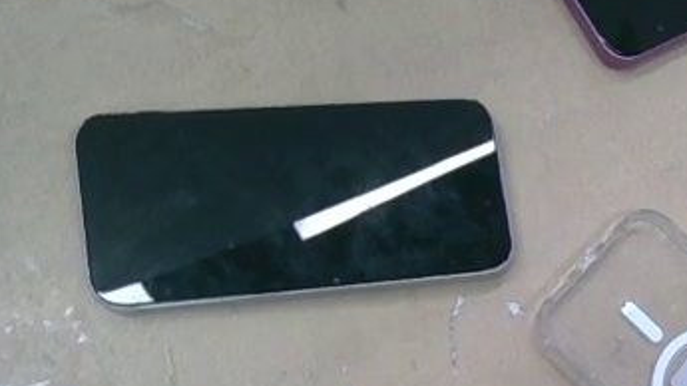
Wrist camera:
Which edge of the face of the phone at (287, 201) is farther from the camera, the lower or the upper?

Upper.

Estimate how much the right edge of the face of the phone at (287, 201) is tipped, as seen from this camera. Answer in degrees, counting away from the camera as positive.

-5

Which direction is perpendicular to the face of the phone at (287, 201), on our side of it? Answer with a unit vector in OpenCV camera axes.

[-0.02, -0.35, -0.94]

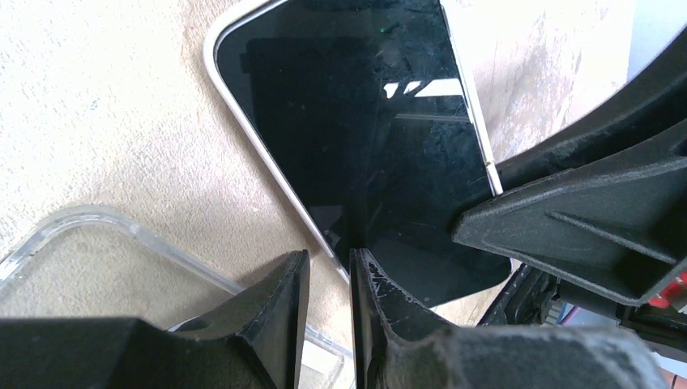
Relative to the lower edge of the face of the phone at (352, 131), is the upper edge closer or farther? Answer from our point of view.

Closer.

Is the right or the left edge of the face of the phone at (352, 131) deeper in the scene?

Right.

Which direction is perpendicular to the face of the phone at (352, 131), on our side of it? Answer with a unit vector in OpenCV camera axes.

[0.16, 0.48, -0.86]

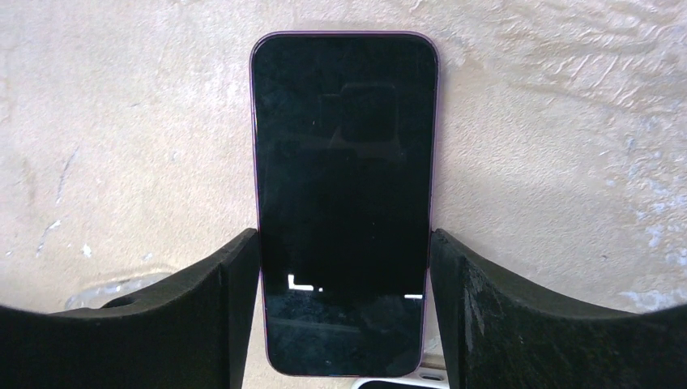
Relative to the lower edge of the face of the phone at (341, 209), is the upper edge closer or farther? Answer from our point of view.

Closer.

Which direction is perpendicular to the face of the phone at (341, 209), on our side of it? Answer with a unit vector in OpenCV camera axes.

[-0.07, 0.20, -0.98]

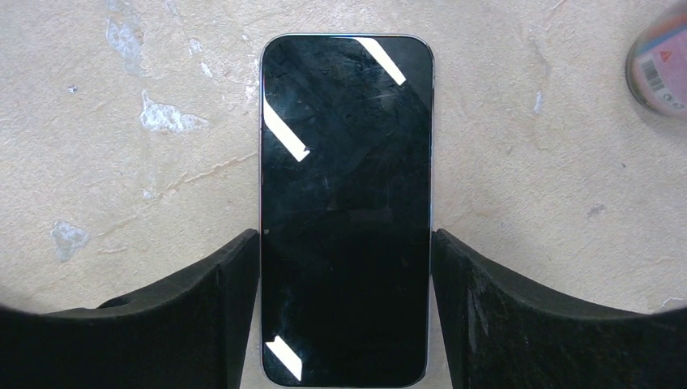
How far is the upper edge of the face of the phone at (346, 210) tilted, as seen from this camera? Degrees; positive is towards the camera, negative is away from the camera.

5

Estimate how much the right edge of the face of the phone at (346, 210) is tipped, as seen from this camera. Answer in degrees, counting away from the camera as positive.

-1

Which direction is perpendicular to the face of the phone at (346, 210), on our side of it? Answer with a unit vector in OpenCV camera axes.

[-0.03, 0.05, -1.00]

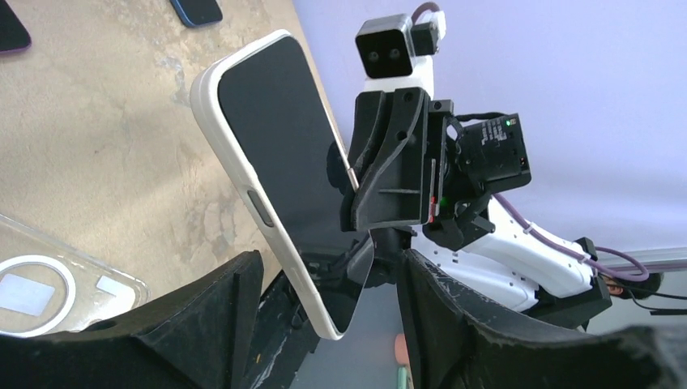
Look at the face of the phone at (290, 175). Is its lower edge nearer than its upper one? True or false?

True.

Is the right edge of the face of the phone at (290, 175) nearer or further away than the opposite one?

Further away.

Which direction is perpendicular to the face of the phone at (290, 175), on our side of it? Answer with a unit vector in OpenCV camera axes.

[0.90, -0.09, -0.44]

